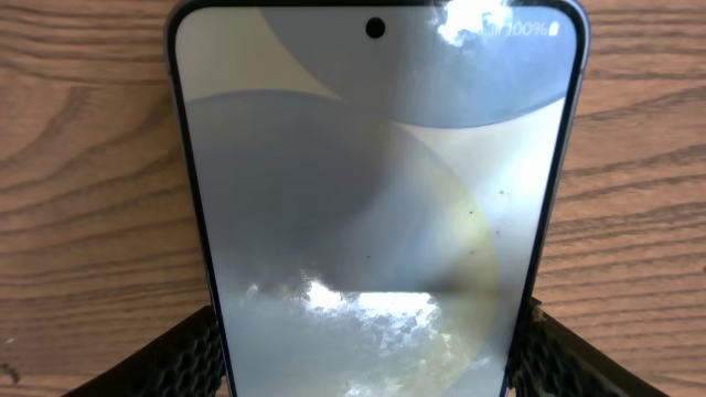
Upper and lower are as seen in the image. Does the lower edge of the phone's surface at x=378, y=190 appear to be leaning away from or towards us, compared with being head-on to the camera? away from us
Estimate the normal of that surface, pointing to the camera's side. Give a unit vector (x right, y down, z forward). (-0.01, 0.37, -0.93)
